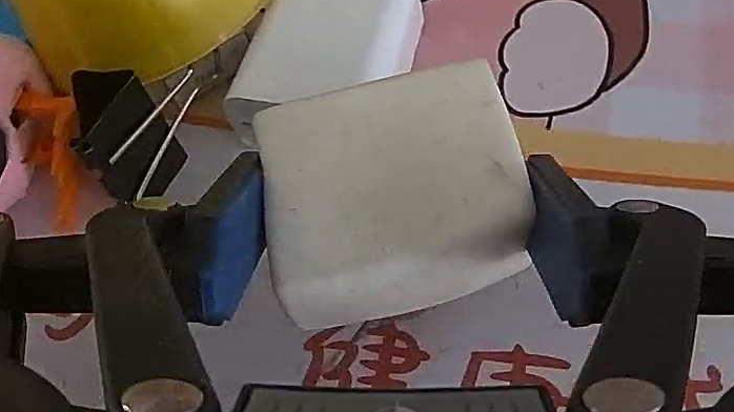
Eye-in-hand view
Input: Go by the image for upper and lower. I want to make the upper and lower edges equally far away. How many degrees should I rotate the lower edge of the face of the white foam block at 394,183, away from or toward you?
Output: Turn it away from me by 25°
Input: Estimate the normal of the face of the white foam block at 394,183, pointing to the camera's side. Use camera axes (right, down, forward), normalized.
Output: x=-0.13, y=-0.40, z=-0.91
